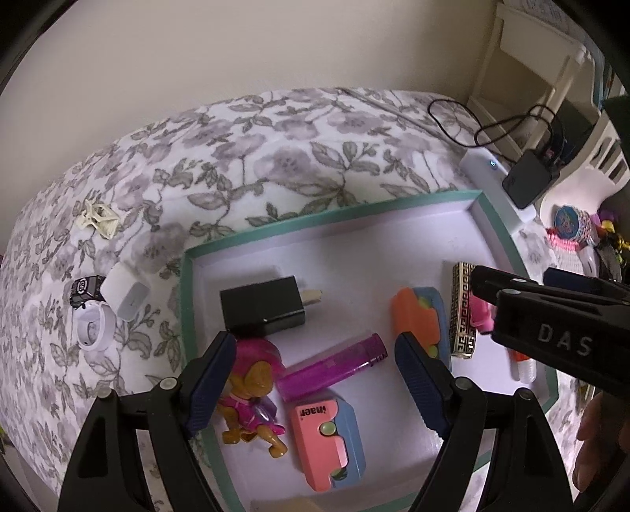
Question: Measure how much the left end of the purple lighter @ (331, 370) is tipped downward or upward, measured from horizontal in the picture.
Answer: 25° down

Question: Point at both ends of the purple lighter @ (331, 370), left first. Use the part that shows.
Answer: (279, 393) and (383, 343)

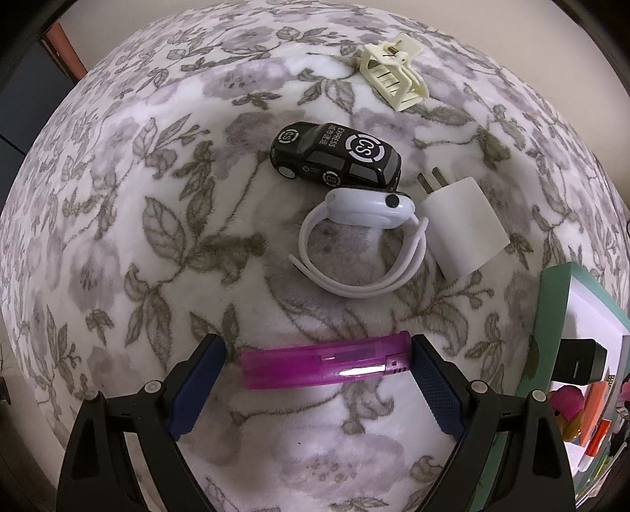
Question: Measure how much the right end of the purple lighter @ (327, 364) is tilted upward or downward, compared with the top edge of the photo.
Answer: 7° up

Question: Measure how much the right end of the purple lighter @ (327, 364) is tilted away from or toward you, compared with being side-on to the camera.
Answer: 1° away

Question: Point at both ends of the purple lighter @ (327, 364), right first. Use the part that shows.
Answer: (412, 349) and (241, 371)

